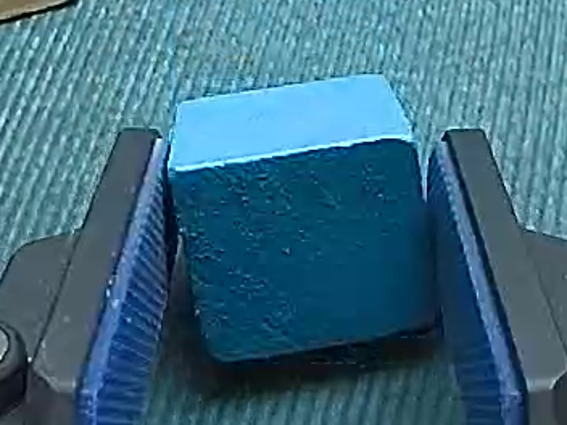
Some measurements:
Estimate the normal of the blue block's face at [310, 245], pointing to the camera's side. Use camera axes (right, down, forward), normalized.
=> x=0.08, y=0.43, z=-0.90
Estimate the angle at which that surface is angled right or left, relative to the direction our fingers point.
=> right by 6 deg
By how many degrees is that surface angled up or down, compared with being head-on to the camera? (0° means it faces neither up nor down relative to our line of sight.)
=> down by 28 deg
